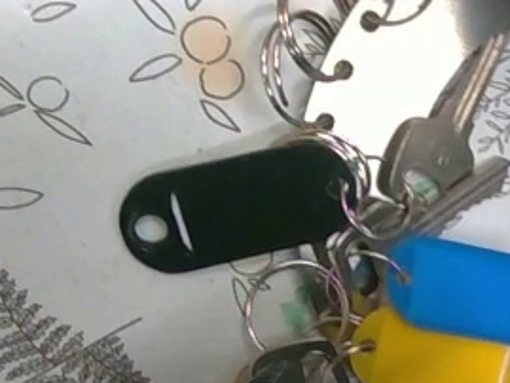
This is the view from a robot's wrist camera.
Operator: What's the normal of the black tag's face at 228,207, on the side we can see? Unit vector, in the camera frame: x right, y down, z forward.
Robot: (0.00, 0.19, -0.98)
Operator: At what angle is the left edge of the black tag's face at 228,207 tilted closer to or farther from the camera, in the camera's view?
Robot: farther from the camera by 2°
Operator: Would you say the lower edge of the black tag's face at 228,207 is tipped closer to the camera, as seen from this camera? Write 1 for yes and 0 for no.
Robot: 0
